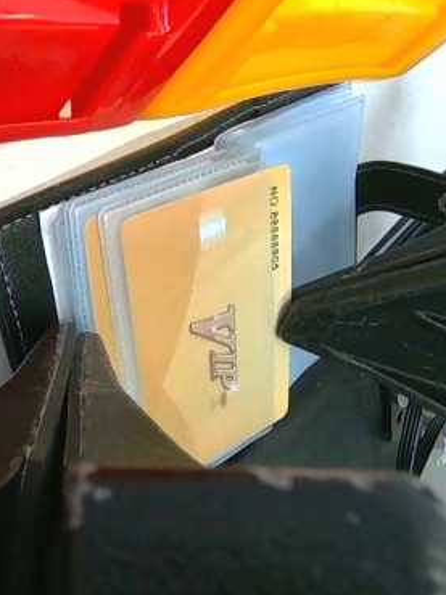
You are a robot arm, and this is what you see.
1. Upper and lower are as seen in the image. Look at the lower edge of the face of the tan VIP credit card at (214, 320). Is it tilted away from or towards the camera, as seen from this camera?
away from the camera
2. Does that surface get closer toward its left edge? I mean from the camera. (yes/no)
yes
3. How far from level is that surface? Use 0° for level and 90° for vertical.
6°
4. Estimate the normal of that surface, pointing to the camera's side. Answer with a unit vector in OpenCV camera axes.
[0.74, 0.27, -0.62]
